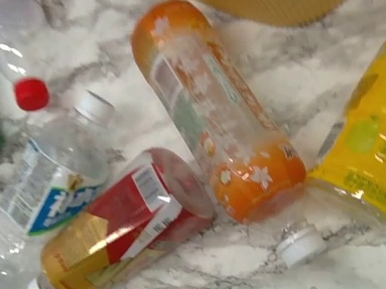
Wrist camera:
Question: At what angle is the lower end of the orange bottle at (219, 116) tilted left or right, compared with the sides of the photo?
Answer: right by 31°

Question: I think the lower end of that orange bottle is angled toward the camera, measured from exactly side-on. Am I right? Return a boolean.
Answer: true

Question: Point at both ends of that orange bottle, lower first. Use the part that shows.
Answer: (278, 214) and (152, 7)

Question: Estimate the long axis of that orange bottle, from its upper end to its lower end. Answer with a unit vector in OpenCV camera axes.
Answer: (0.45, 0.77, -0.45)

